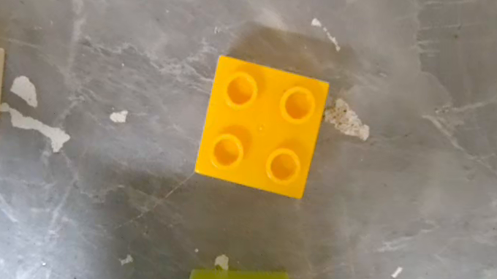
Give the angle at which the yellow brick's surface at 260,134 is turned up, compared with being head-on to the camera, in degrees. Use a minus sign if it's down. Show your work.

Normal (right, down, forward): x=0.03, y=0.04, z=-1.00
Result: -2

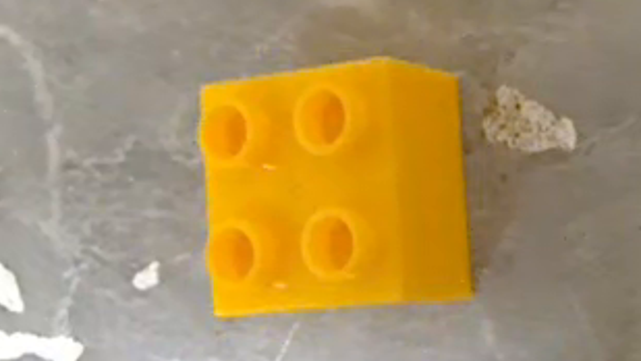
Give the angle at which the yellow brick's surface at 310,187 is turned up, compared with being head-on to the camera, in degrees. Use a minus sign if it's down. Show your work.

Normal (right, down, forward): x=-0.38, y=0.05, z=-0.92
Result: -3

